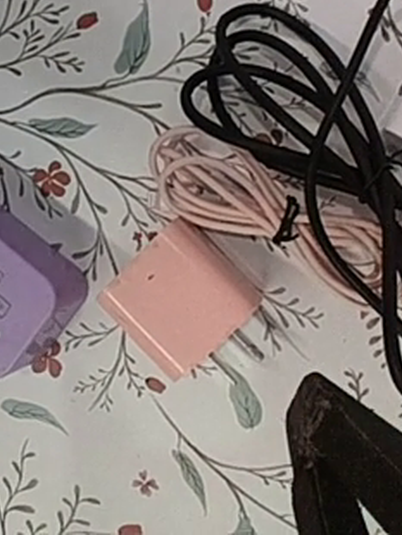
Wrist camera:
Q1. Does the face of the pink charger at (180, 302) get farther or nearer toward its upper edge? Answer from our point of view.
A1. Nearer.

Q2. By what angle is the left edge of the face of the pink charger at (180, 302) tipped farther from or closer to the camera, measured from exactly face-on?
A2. 12 degrees farther from the camera.

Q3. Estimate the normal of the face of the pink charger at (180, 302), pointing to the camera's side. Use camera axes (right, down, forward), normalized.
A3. [-0.16, 0.16, -0.97]

